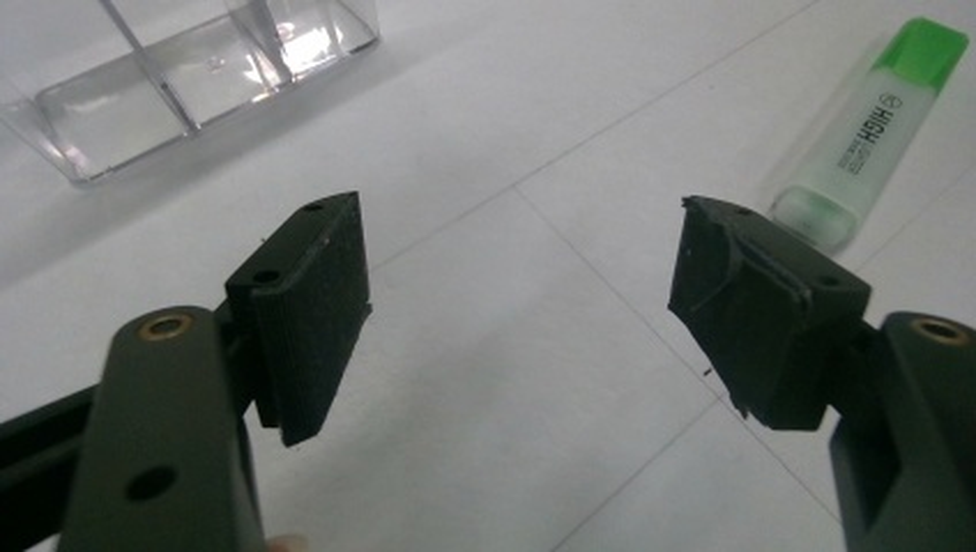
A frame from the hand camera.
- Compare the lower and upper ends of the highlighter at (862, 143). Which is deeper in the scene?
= upper
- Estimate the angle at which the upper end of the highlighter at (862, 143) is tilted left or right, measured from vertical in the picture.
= 34° right
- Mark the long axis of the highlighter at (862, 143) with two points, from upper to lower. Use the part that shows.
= (945, 22) and (798, 240)
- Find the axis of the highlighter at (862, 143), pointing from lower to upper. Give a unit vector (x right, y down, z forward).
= [0.65, -0.69, 0.33]
